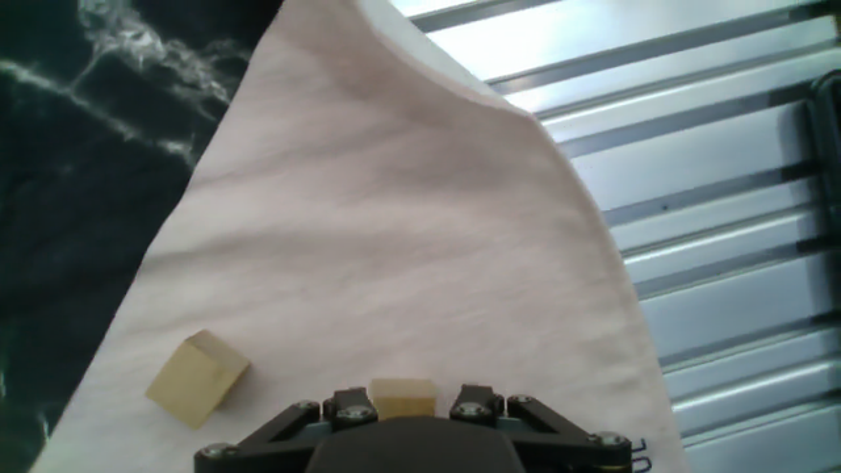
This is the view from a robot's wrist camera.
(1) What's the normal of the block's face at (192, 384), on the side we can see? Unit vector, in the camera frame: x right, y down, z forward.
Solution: x=0.05, y=-0.01, z=-1.00
